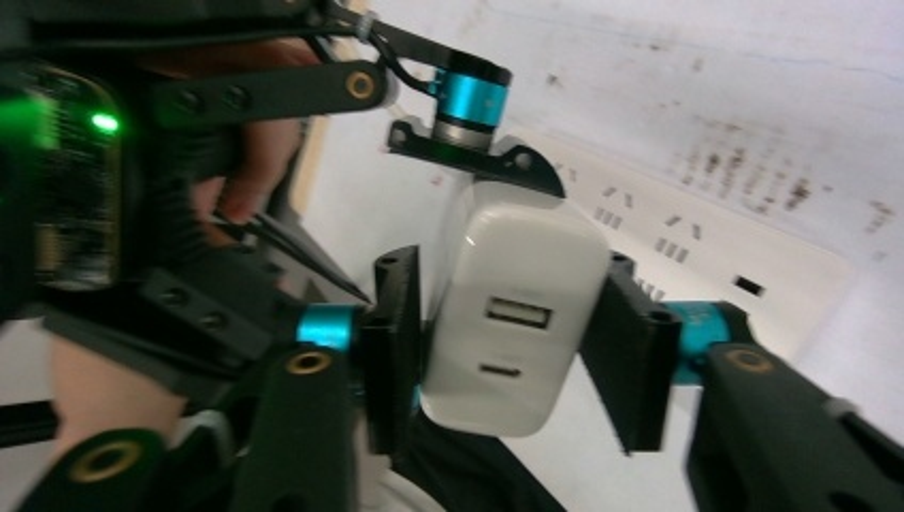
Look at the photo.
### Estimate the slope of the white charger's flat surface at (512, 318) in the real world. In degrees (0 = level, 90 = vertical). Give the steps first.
Normal (right, down, forward): x=0.04, y=0.31, z=-0.95
Up: x=-0.70, y=-0.07, z=-0.71
Result: 52 degrees

